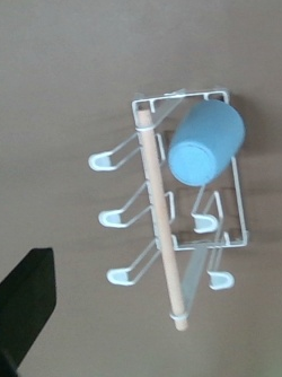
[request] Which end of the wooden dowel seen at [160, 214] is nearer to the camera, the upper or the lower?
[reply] The upper end.
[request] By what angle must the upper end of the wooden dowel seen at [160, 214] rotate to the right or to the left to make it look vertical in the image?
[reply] Turn it 10° to the right.
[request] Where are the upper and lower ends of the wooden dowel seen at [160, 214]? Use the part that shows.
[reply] [141, 109] and [181, 330]
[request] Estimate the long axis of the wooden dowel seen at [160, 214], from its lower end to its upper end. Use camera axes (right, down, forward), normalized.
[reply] (-0.19, -0.93, -0.32)
